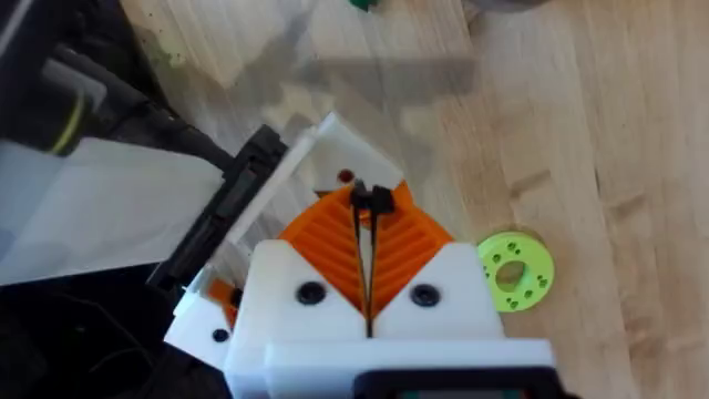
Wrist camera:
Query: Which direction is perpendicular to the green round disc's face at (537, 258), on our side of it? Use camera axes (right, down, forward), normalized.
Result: [0.04, 0.28, -0.96]
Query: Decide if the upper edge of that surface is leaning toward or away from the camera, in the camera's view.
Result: Toward the camera.
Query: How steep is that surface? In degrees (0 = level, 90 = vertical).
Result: 2°.
